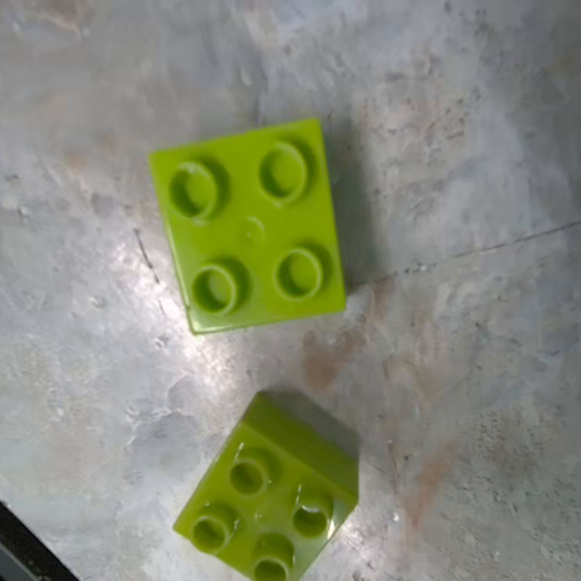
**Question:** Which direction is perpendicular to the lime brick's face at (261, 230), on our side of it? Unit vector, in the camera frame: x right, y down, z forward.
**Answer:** x=-0.09, y=0.14, z=-0.99

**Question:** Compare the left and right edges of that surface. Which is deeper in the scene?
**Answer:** left

